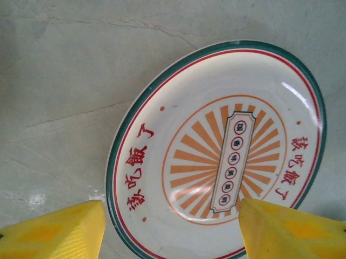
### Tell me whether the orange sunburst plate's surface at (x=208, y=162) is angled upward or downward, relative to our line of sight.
downward

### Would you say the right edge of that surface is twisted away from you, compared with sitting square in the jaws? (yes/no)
yes

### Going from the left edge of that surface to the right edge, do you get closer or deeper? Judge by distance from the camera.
deeper

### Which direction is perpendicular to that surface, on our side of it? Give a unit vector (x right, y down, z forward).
[0.33, 0.30, -0.89]

